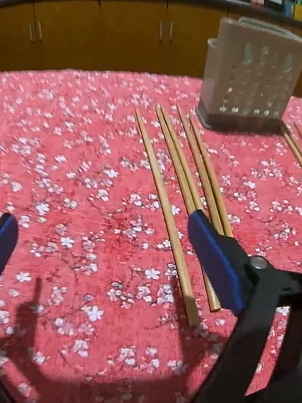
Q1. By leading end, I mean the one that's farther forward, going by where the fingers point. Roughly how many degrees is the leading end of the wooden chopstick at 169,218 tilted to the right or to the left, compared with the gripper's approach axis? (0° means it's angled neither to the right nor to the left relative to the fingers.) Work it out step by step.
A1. Ends: upper 136,110; lower 193,325
Axis, lower to upper (right, down, forward): x=-0.19, y=-0.78, z=0.60
Fingers: x=-0.19, y=-0.46, z=0.86
Result: 3 degrees left

